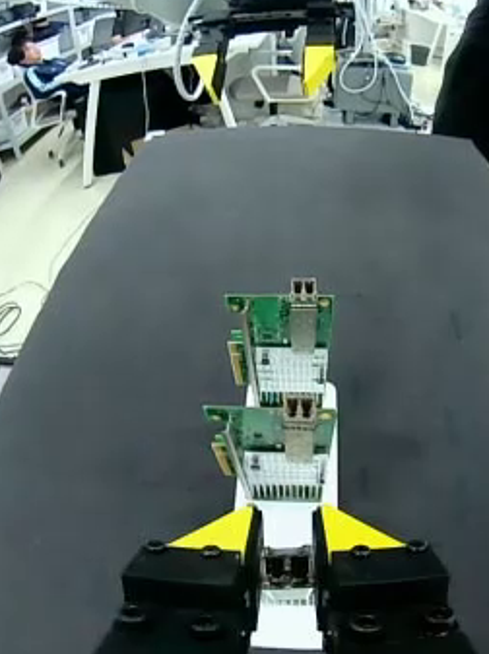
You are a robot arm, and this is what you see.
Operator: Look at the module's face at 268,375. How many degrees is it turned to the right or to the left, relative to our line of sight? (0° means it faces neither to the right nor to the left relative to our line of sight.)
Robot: 10 degrees left.
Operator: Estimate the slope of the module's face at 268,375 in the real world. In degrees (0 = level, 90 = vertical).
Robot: 87 degrees.
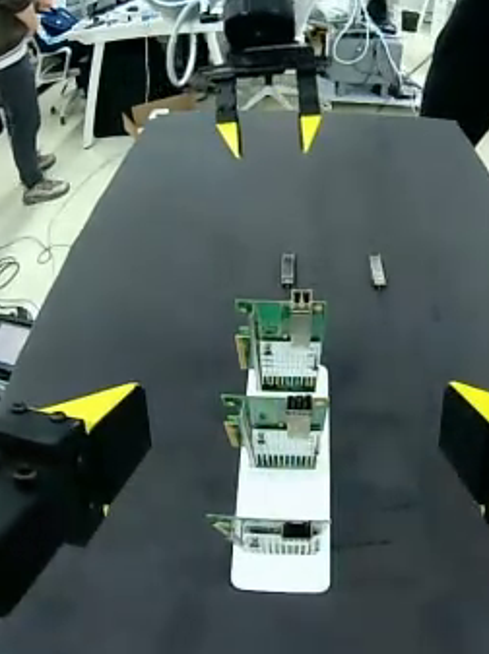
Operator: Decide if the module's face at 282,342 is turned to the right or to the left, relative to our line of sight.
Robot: Left.
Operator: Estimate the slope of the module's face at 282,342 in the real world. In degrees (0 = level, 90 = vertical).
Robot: 87 degrees.
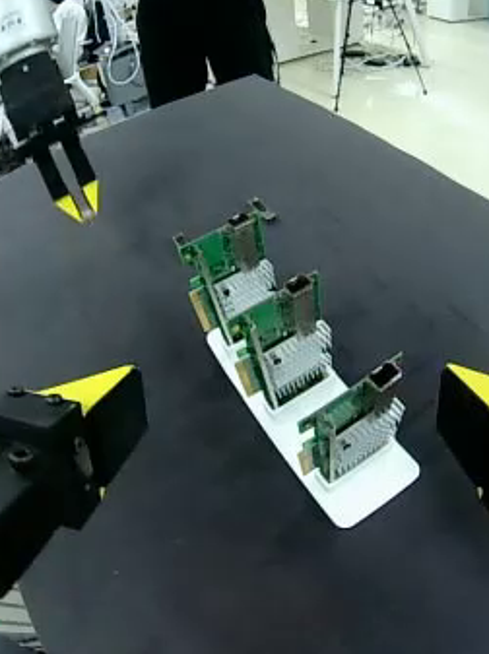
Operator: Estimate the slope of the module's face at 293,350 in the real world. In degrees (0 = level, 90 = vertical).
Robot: 90 degrees.
